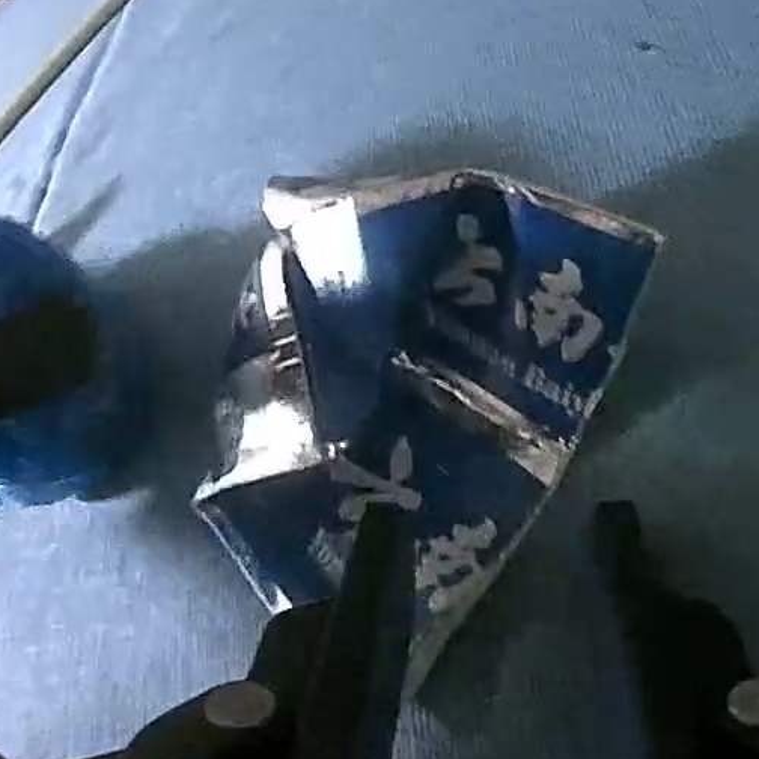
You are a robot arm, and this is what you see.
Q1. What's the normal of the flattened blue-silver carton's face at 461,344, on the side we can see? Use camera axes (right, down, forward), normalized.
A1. (-0.20, 0.30, -0.93)

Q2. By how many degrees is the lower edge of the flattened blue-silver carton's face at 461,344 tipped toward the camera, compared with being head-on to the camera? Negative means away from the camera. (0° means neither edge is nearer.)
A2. -15

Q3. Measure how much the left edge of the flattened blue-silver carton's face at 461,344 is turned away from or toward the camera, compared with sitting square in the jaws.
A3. 5° away from the camera

